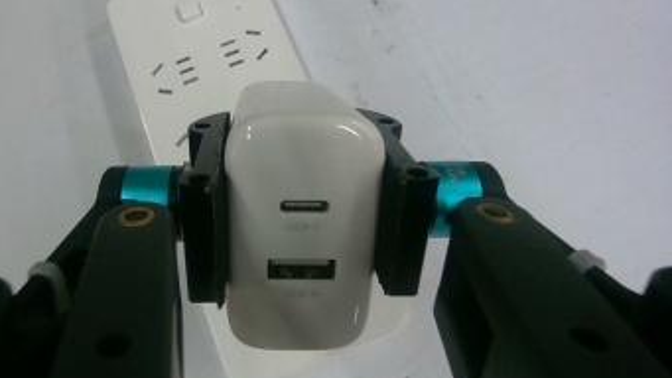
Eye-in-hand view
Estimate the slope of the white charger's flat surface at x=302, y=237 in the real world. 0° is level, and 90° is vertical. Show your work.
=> Normal (right, down, forward): (0.16, 0.31, -0.94)
Up: (0.09, -0.20, -0.98)
Result: 30°
